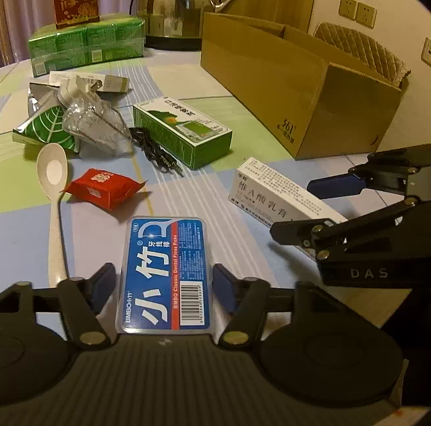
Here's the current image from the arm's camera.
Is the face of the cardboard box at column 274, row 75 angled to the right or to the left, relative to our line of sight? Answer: left
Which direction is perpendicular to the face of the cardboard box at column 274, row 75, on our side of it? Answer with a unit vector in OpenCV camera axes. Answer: [-0.92, 0.21, -0.34]
